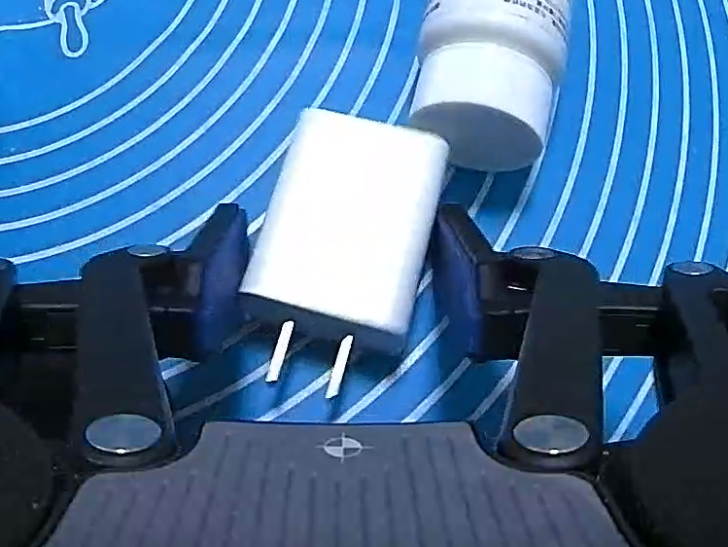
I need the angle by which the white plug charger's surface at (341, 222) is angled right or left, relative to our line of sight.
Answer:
Left by 3 deg
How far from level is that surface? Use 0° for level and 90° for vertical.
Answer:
7 deg
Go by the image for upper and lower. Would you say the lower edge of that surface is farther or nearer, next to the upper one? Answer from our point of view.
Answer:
Nearer
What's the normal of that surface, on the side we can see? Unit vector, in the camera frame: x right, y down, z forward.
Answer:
[-0.02, -0.20, -0.98]
